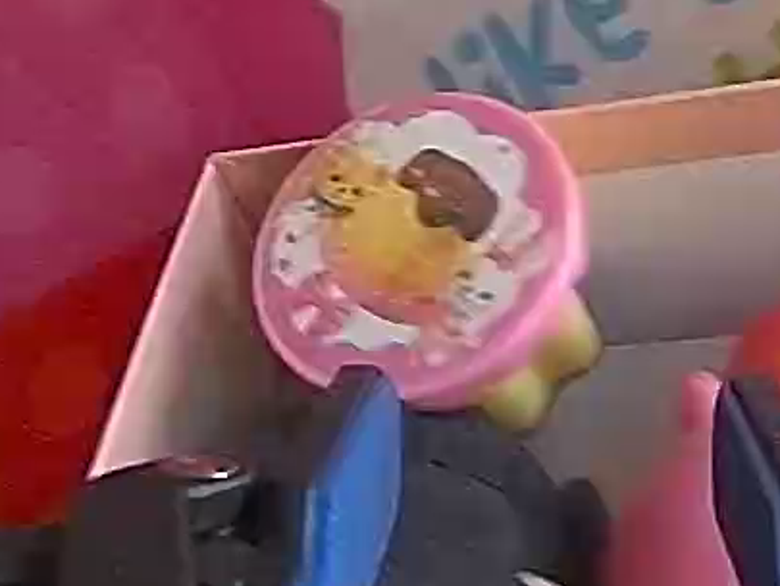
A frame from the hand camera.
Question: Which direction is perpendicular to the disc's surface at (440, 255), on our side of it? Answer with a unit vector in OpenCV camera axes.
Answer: [-0.38, -0.46, -0.80]

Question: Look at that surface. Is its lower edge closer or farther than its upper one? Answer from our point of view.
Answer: closer

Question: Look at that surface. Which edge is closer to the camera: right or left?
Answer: right

